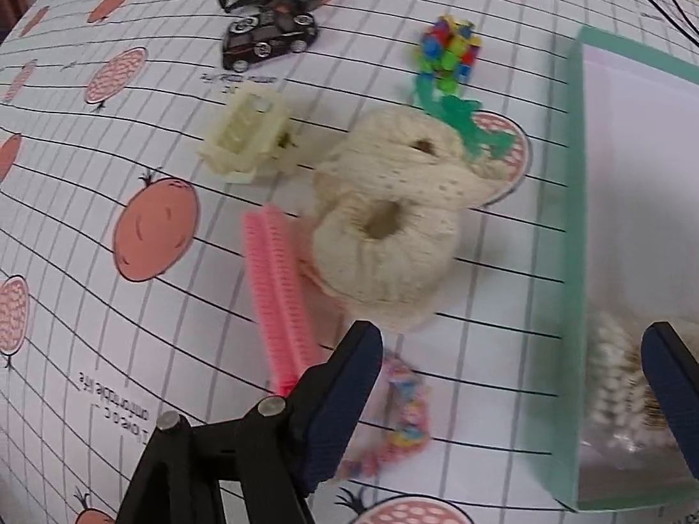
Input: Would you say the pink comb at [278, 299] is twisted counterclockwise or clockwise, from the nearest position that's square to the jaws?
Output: Counterclockwise.
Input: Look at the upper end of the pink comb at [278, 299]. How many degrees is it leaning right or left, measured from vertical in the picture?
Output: Left by 13 deg.
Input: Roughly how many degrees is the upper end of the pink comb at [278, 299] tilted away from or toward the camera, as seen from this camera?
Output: Away by 18 deg.
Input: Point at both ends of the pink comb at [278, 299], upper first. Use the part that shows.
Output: [261, 206] and [304, 391]
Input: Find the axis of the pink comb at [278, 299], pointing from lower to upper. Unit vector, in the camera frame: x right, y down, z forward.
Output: (-0.25, -0.90, 0.34)
